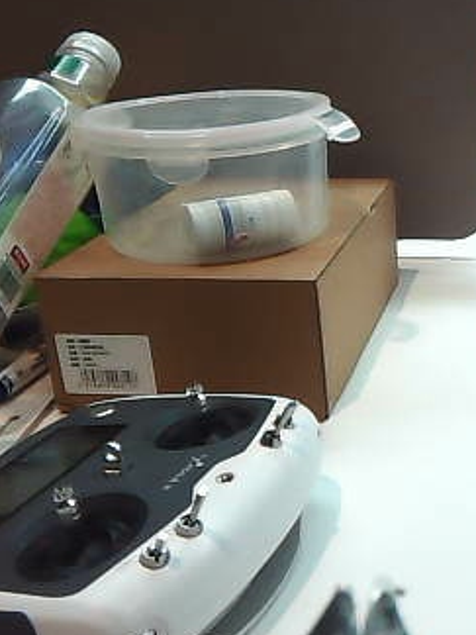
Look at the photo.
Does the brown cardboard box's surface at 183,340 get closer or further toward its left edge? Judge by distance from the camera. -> further
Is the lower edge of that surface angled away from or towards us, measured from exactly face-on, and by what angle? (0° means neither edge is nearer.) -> away from us by 27 degrees
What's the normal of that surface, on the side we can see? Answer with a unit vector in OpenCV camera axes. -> [-0.37, 0.38, -0.84]
